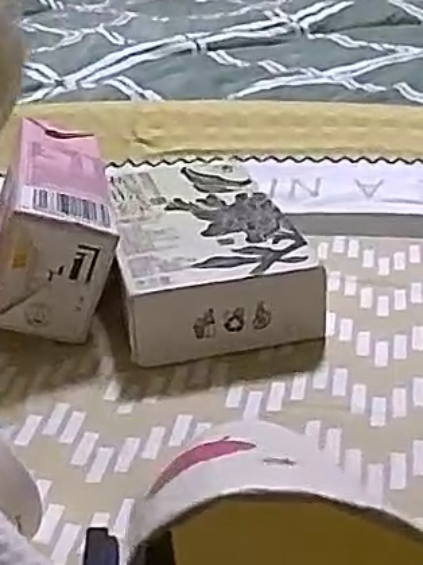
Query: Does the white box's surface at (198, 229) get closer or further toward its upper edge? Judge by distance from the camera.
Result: Further.
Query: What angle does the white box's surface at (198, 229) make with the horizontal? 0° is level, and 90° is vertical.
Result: 2 deg.
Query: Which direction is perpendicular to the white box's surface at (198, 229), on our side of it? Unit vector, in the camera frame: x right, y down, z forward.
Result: (-0.02, -0.88, -0.47)
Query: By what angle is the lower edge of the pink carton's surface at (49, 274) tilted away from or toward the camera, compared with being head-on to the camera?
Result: Away from the camera by 24 deg.
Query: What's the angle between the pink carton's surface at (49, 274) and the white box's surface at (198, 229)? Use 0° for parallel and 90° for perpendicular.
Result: 88 deg.
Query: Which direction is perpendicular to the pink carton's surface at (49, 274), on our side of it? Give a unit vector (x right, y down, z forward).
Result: (0.13, 0.42, -0.90)
